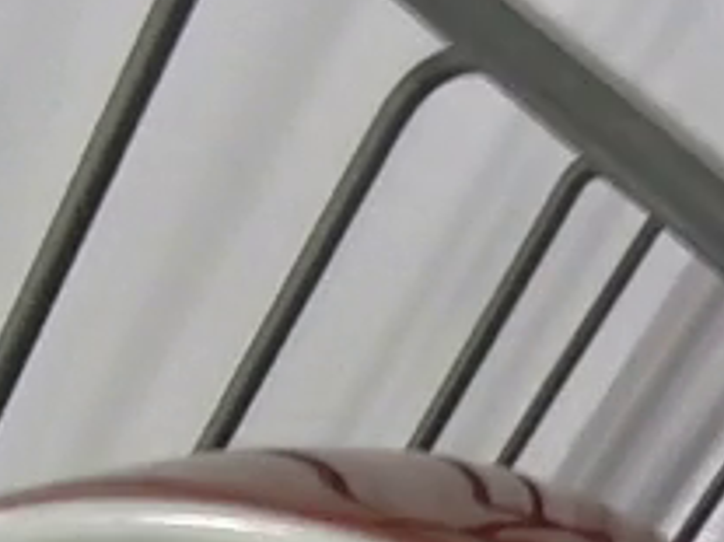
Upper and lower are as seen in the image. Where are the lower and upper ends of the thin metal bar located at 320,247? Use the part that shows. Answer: 207,452 and 435,41
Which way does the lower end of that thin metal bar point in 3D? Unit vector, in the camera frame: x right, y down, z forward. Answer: (-0.48, 0.84, 0.27)
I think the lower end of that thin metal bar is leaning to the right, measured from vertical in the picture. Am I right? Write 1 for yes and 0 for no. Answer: 0
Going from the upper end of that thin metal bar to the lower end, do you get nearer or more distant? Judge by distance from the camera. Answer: More distant.
